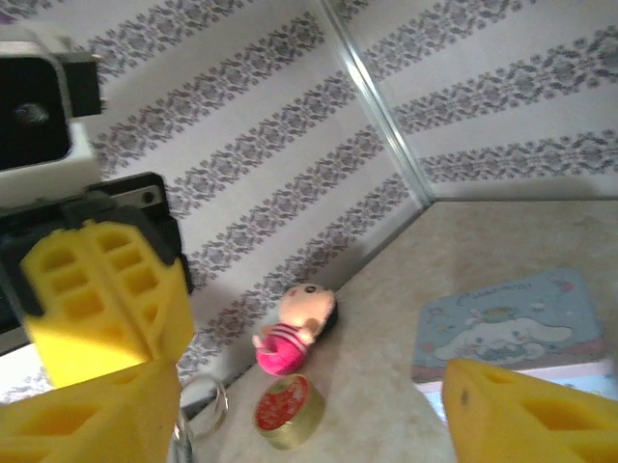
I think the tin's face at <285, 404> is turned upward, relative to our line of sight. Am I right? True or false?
True.
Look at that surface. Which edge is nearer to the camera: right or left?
The right edge.
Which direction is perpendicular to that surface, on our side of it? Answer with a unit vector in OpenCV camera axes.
(-0.52, -0.80, -0.30)
